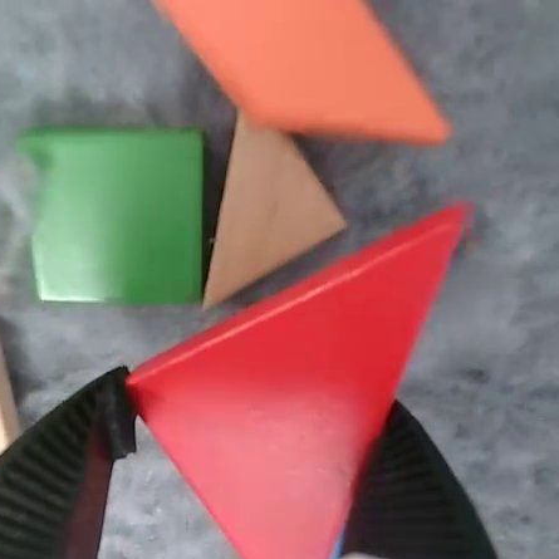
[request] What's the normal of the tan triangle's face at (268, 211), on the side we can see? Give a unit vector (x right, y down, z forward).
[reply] x=0.14, y=0.40, z=-0.91
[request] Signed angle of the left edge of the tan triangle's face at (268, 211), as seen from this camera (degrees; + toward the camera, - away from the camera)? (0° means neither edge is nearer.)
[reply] 7
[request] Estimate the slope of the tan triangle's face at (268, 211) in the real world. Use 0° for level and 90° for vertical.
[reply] 2°
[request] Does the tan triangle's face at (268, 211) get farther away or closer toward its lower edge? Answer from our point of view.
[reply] farther away
